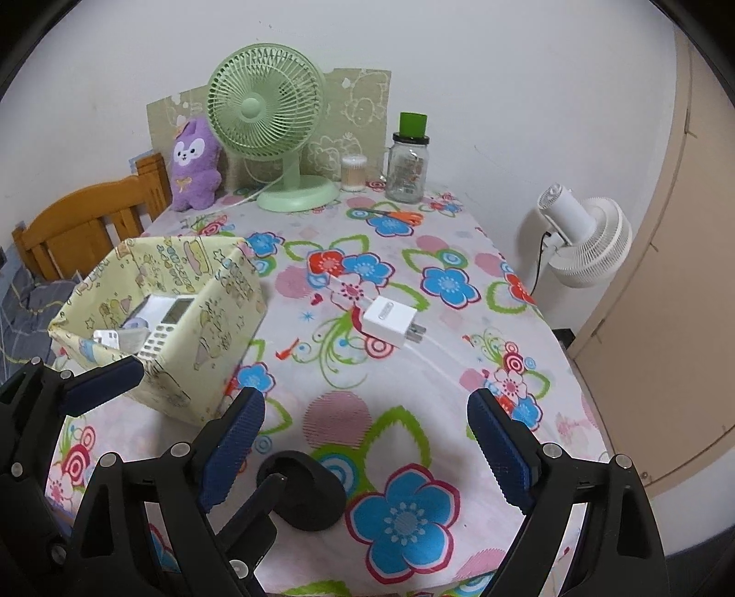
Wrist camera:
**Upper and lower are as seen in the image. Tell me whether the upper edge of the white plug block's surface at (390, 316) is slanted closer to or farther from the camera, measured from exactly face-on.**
Farther.

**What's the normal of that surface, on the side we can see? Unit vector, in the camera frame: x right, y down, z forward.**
(0.05, -0.74, -0.68)

